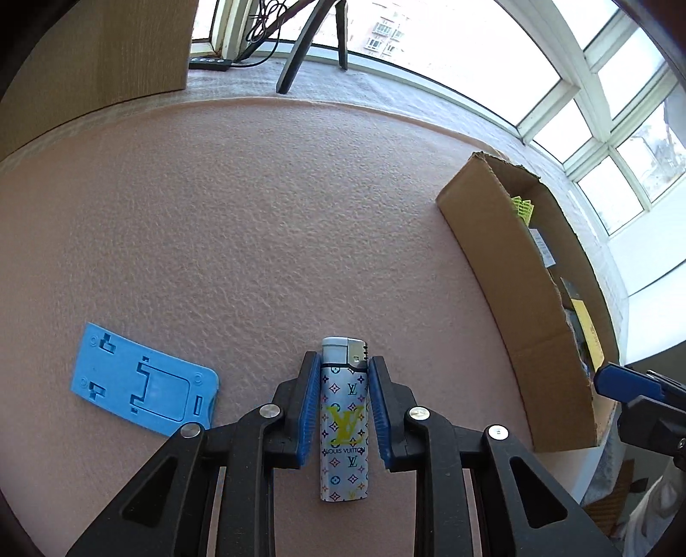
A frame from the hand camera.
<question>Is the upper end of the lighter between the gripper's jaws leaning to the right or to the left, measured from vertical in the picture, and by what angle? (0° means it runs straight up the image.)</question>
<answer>0°.</answer>
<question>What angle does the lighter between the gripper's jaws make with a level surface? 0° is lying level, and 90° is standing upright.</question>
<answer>6°.</answer>
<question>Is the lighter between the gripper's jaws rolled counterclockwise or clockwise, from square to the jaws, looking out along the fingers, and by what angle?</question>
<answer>0°.</answer>
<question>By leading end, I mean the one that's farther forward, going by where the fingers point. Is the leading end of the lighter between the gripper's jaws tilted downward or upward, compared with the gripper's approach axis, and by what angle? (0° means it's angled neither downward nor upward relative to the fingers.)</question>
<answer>55° up.</answer>
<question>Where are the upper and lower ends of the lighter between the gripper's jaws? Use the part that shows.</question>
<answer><344, 336> and <344, 502></answer>
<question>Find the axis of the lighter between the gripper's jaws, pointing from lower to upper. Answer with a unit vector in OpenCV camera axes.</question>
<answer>x=0.00, y=-0.92, z=0.39</answer>
